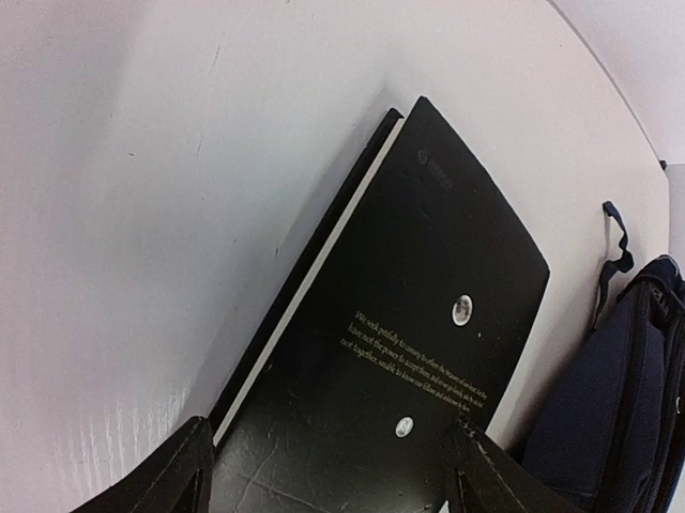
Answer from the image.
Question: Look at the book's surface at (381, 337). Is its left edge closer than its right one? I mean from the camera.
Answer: Yes.

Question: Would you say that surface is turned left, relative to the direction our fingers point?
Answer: No.

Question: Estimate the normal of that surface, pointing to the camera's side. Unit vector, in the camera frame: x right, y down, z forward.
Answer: x=0.52, y=0.05, z=-0.85

